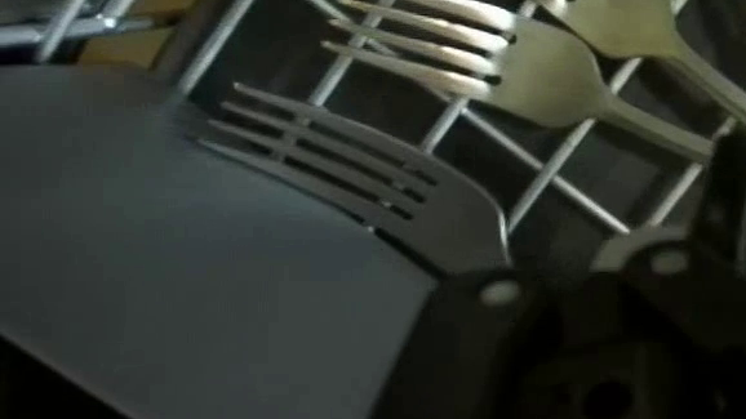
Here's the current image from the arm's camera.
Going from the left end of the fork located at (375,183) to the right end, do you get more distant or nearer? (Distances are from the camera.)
Nearer.
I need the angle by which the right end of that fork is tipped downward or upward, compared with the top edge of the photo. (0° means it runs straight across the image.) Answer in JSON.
{"direction": "down", "degrees": 29}
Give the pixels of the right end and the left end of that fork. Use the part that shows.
(512,257) and (223,100)
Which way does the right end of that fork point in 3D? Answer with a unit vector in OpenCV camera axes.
[0.82, 0.51, -0.28]
